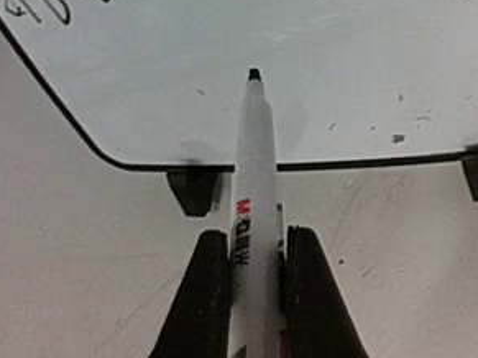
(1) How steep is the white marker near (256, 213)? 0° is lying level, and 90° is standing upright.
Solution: 31°
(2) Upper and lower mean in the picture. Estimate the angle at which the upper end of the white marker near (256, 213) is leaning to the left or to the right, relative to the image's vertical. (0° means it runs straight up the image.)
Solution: 0°
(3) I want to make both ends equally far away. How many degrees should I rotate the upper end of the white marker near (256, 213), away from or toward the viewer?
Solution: turn it toward the viewer by 51°
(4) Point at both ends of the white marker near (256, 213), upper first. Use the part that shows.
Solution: (257, 69) and (256, 357)
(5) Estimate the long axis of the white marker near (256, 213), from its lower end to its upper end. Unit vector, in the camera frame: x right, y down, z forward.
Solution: [0.03, -0.64, 0.77]
